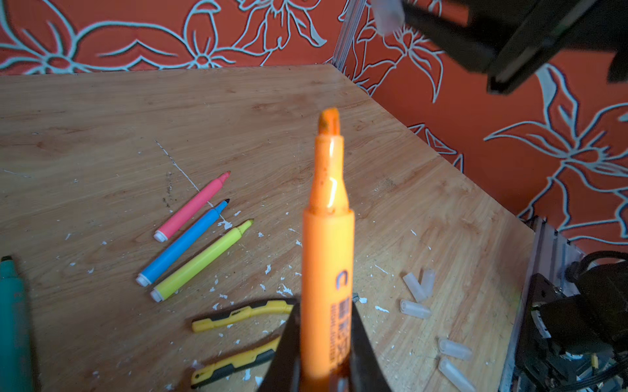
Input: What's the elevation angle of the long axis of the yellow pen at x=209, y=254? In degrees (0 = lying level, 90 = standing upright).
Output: 0°
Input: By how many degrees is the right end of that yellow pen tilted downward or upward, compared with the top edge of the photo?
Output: 38° up
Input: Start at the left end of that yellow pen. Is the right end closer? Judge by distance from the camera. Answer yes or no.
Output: No
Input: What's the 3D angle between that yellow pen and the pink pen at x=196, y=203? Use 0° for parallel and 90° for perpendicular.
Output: 15°
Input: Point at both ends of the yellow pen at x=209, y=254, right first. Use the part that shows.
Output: x=253, y=220 and x=153, y=299
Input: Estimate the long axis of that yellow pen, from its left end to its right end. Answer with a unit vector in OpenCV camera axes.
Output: x=0.59, y=-0.50, z=0.63
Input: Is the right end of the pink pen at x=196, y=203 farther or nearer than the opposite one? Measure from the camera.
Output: Farther
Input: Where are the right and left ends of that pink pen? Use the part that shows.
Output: x=230, y=171 and x=156, y=240
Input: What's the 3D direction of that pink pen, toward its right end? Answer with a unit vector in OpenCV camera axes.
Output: x=0.37, y=-0.63, z=0.68
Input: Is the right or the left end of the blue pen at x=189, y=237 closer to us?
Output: Left
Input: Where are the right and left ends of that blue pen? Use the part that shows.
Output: x=229, y=199 and x=139, y=284
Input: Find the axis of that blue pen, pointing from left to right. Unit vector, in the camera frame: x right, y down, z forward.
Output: x=0.42, y=-0.60, z=0.68
